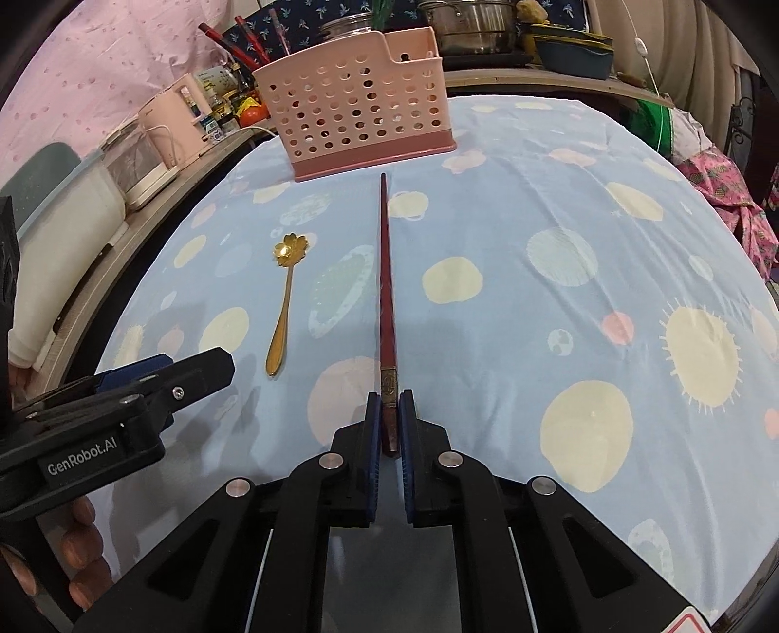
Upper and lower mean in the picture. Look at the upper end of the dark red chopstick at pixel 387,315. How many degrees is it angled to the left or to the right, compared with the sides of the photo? To the left by 2°.
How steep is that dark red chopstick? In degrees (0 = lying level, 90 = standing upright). 2°.
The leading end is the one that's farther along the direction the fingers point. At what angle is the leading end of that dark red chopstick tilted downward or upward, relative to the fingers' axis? Upward by 38°.
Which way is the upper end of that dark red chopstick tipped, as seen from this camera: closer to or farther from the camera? Farther from the camera.
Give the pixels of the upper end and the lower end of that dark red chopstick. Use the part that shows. 383,173 and 391,457
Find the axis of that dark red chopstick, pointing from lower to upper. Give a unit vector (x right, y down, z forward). [-0.03, -0.77, 0.64]
